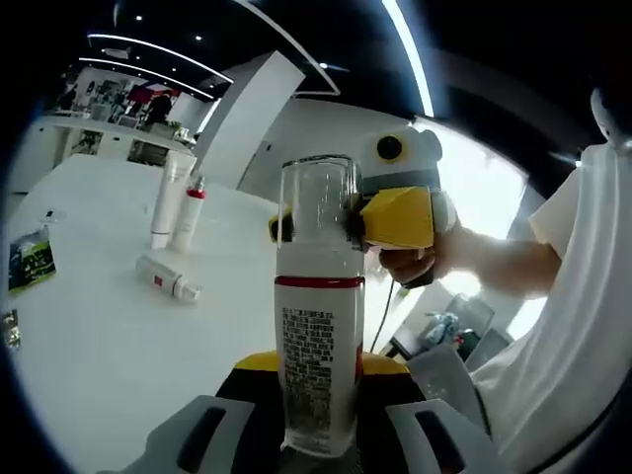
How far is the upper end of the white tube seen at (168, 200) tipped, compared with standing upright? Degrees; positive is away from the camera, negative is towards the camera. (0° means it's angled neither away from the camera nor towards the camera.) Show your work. Ends: upper (184, 153); lower (158, 249)
Axis, lower to upper (right, down, forward): x=0.45, y=-0.87, z=-0.20
Up: x=0.49, y=-0.85, z=-0.20
Result: 2
